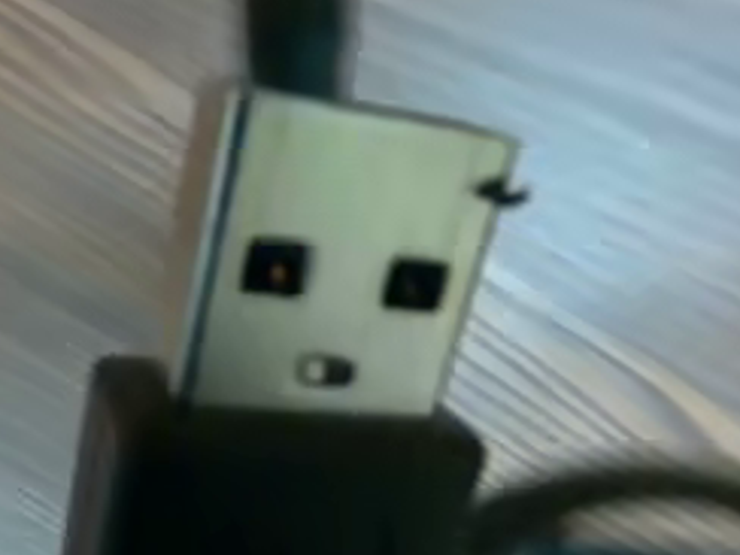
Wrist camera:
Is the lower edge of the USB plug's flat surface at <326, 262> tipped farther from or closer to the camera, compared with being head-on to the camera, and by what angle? 7° farther
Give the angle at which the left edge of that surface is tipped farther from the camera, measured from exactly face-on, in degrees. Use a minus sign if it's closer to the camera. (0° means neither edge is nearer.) -19
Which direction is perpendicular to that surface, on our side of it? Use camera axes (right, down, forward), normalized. x=0.37, y=0.12, z=-0.92
